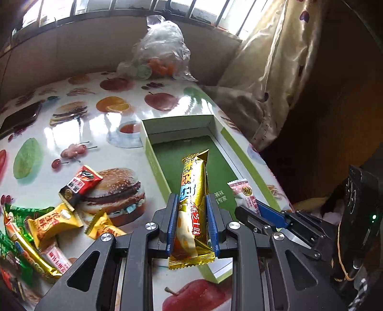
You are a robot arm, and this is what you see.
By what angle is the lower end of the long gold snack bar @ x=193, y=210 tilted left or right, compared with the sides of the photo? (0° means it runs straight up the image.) 2° left
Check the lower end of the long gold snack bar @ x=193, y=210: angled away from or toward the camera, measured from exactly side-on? toward
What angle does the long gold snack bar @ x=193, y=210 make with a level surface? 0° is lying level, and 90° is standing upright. 8°
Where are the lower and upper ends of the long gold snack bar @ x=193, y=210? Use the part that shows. x=191, y=270 and x=194, y=149
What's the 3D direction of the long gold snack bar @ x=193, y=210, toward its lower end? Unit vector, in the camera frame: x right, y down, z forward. x=-0.03, y=0.67, z=-0.74
